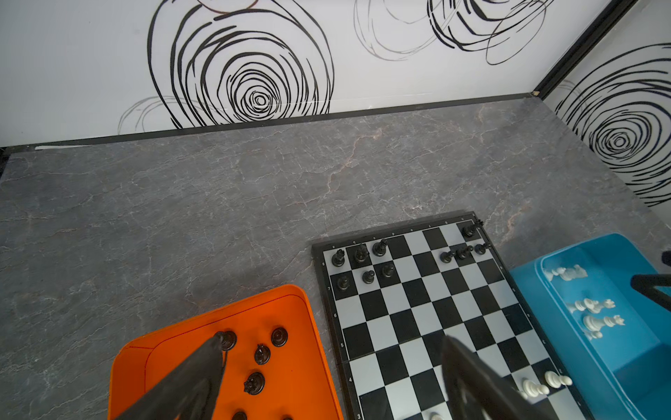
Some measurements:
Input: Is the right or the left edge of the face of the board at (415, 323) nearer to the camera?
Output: Left
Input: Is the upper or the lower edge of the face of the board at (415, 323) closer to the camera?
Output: Lower
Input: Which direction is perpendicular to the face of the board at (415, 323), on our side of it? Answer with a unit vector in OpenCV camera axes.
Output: [0.13, -0.51, -0.85]
